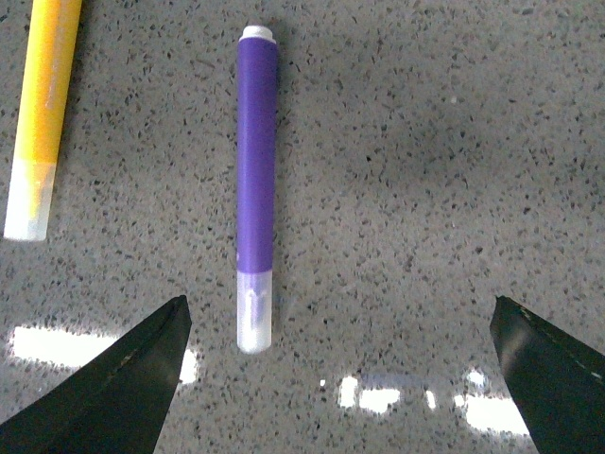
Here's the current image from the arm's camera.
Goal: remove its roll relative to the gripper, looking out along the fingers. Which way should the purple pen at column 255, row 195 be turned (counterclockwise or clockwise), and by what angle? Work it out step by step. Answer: Ends: upper column 258, row 26; lower column 253, row 353
Axis, lower to upper (right, down, forward): [0.03, -0.99, -0.10]
Fingers: [0.00, -0.49, 0.87]
Result: 0°
